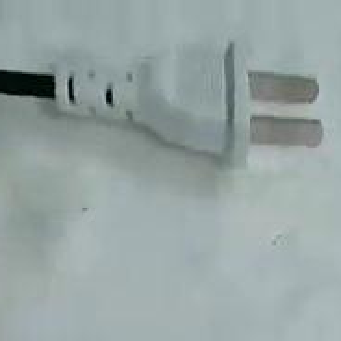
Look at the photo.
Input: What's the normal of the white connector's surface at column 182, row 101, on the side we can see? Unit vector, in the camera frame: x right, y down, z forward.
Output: [0.03, -0.45, -0.89]
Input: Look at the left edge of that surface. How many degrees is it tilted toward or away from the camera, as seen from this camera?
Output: 3° toward
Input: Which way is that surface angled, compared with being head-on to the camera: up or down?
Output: up
